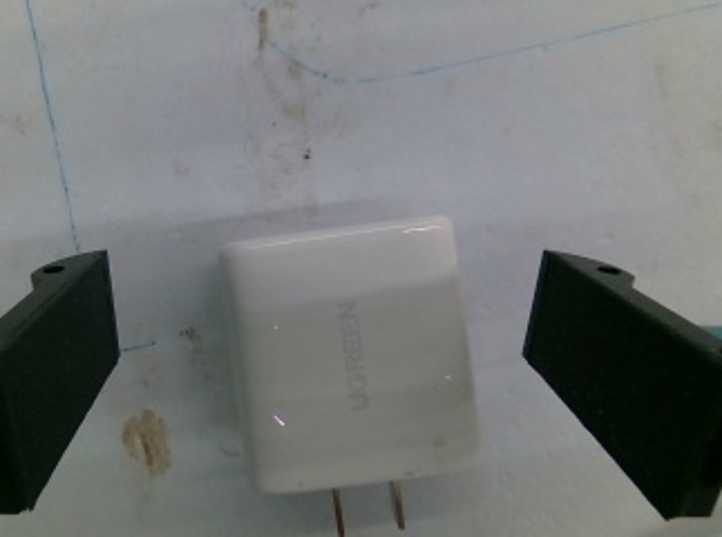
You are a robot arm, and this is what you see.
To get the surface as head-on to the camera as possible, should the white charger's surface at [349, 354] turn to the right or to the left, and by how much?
turn it left by 6 deg
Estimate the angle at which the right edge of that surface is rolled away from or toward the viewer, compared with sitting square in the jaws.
toward by 3 deg
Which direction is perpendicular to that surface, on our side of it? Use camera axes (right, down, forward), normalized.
x=0.12, y=0.00, z=-0.99
